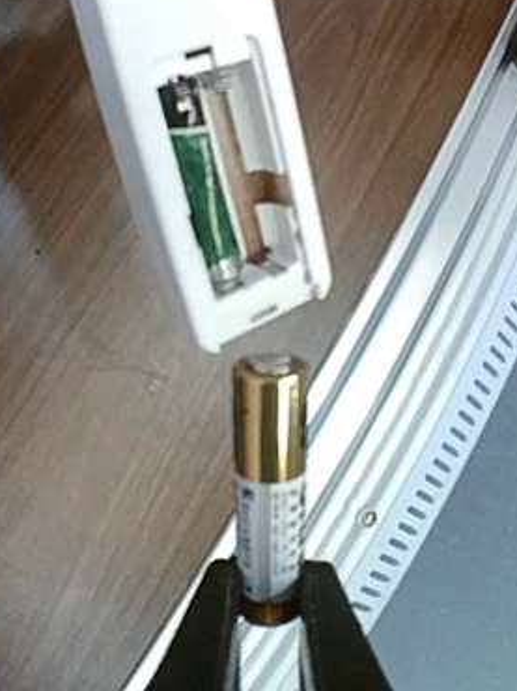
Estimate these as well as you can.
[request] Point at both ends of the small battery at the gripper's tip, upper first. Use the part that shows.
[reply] <271, 355> and <269, 624>
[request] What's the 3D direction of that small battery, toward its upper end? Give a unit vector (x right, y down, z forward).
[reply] x=0.00, y=-0.93, z=-0.36
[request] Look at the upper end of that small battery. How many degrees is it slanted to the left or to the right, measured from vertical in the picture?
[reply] 0 degrees
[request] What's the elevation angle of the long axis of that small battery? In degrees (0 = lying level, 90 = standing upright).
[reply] 11 degrees
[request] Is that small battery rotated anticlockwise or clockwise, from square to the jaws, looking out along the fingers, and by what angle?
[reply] 0 degrees
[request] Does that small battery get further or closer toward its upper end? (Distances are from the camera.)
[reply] closer
